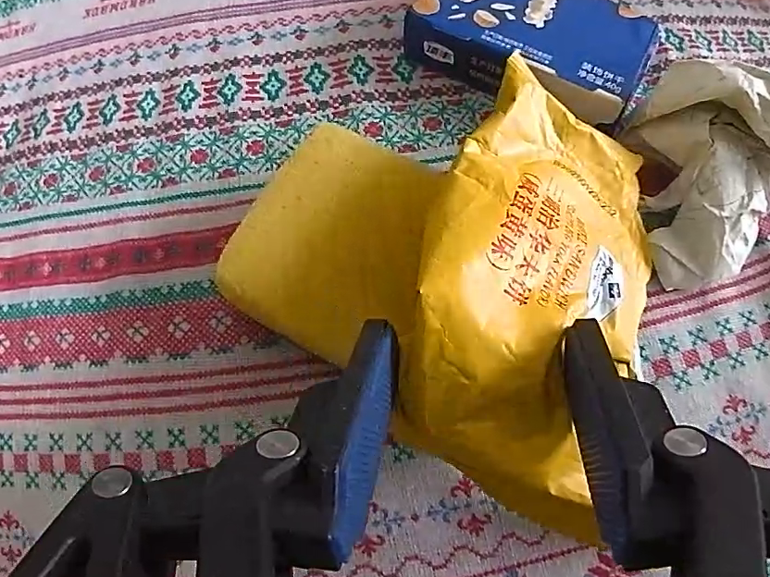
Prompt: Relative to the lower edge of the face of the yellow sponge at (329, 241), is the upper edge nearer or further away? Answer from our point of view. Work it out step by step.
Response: Normal (right, down, forward): (-0.07, -0.35, -0.94)
Result: further away

